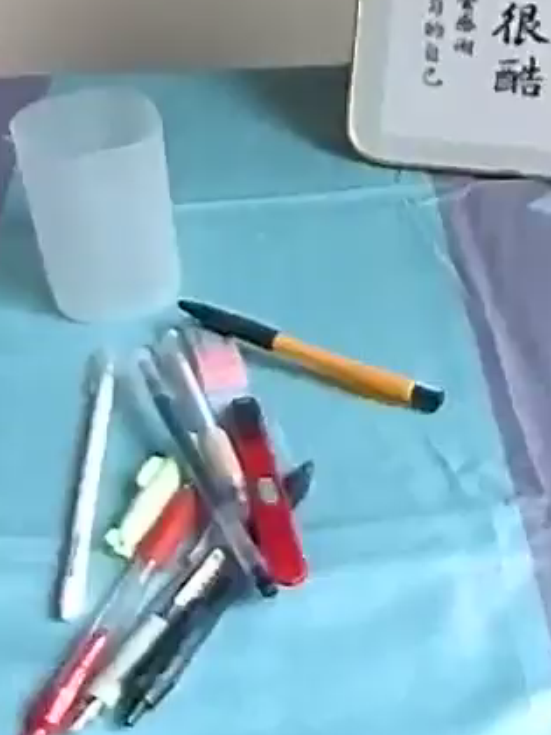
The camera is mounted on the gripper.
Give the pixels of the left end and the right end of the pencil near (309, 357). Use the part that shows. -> (180, 303) and (440, 407)
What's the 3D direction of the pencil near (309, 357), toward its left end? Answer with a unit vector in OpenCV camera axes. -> [-0.85, -0.36, 0.38]
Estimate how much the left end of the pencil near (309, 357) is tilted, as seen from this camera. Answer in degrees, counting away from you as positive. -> 21
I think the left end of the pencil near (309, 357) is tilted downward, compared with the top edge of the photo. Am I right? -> no
